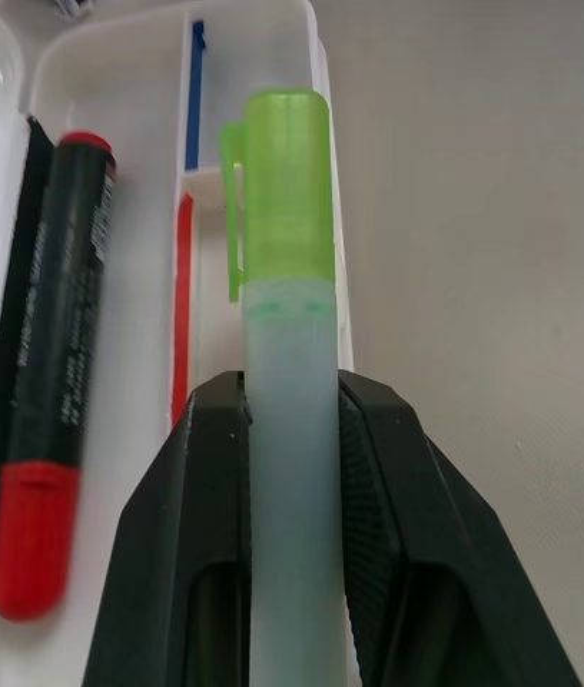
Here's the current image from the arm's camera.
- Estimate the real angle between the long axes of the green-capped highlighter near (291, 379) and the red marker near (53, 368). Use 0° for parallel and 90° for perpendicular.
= 3 degrees
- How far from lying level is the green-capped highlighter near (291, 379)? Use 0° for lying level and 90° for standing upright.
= 3 degrees
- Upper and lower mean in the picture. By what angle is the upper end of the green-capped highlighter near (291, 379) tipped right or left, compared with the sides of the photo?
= 2 degrees left
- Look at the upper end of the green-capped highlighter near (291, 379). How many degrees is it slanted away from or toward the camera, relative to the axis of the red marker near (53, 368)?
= 1 degree toward
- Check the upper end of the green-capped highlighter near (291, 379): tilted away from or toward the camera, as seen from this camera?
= away
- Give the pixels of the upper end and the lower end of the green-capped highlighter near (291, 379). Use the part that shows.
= (280, 91) and (300, 686)
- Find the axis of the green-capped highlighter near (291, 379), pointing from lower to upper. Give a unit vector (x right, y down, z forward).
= [-0.03, -0.96, 0.27]
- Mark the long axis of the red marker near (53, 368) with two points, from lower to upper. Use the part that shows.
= (21, 620) and (85, 132)
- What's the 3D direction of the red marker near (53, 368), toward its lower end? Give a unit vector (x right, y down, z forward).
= [-0.01, 0.96, -0.29]
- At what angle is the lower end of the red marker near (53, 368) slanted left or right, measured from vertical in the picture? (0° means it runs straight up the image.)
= 8 degrees left
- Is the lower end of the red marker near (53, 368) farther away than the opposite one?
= no
